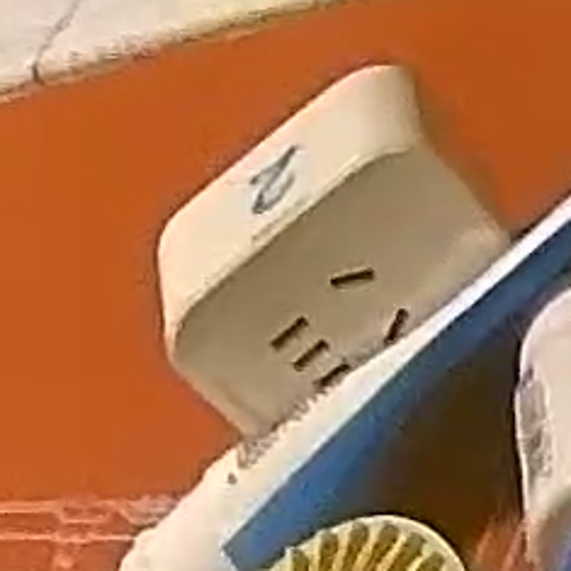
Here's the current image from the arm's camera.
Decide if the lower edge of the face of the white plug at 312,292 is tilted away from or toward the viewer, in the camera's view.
away
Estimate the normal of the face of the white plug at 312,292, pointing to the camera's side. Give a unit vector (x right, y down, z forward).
x=0.08, y=0.51, z=-0.86
